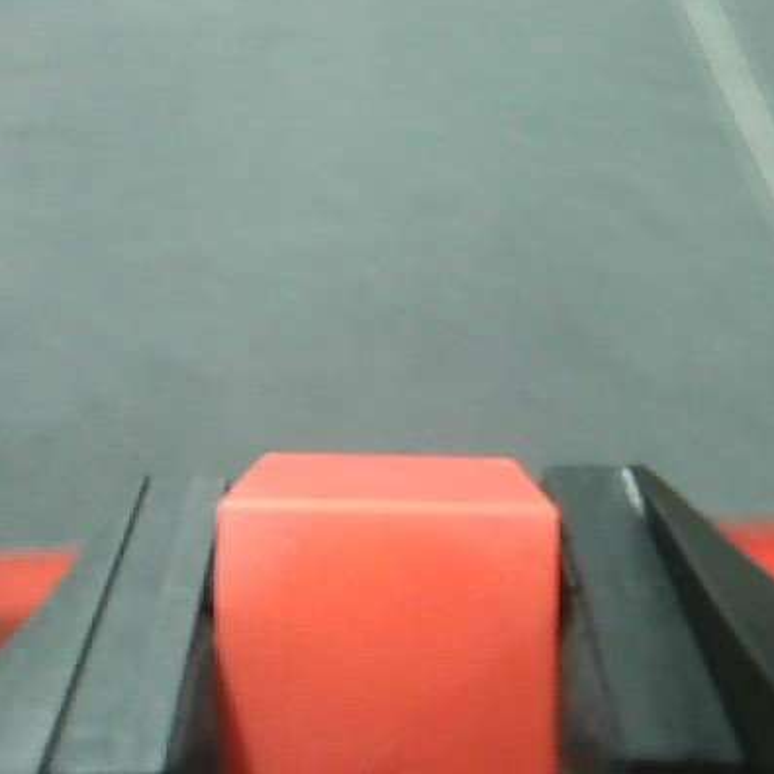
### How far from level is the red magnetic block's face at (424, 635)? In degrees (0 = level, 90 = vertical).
49°.

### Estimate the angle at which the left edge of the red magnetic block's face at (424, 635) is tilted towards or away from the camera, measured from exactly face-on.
Towards by 2°.

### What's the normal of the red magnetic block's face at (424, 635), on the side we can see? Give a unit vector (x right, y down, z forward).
x=0.01, y=0.05, z=-1.00

